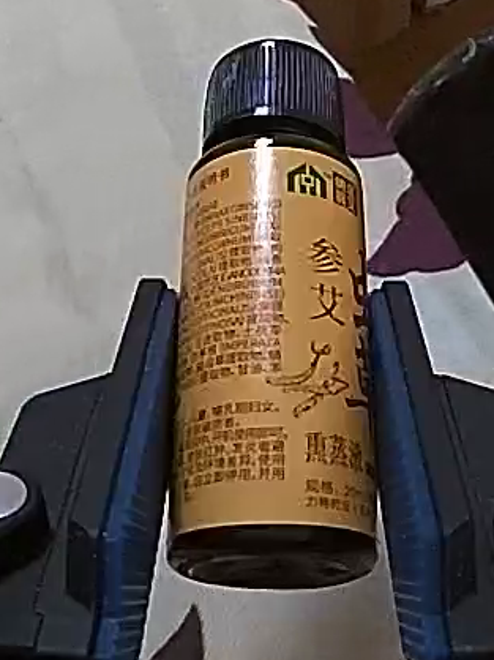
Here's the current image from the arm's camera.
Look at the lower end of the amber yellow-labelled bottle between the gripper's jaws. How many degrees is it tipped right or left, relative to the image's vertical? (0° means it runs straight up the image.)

Left by 1°.

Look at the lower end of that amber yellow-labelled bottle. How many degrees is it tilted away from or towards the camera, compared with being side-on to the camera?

Towards by 27°.

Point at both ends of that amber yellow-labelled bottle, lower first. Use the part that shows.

<266, 588> and <279, 40>

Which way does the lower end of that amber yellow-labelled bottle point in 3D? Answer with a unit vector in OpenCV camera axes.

(-0.03, 0.91, -0.40)

